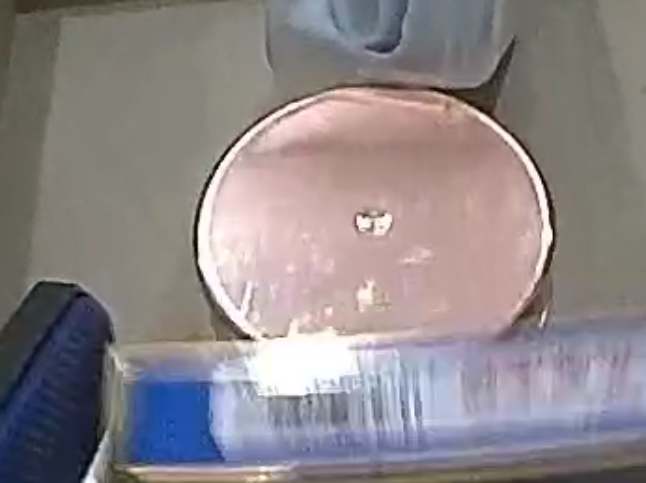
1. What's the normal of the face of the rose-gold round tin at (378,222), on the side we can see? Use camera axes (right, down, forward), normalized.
x=-0.07, y=-0.46, z=-0.88
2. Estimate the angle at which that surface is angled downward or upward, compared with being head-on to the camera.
up by 29 deg
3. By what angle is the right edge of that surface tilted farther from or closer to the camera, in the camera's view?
closer by 2 deg
